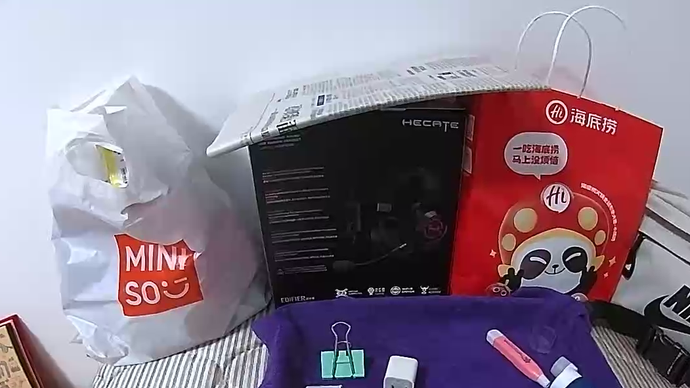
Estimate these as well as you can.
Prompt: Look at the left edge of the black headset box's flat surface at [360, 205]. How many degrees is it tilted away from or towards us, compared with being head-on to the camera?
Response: 5 degrees towards us.

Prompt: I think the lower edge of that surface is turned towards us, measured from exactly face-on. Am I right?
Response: No.

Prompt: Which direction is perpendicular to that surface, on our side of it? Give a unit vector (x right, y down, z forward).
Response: [0.05, 0.32, -0.94]

